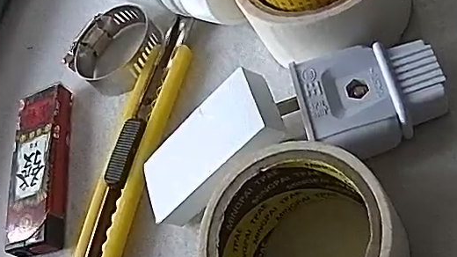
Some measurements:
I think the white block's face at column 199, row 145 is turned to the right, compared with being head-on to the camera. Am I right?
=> No
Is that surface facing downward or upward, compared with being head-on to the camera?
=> Up
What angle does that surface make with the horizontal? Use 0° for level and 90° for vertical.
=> 19 degrees
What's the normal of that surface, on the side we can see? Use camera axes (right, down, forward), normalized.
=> (-0.69, -0.23, -0.69)
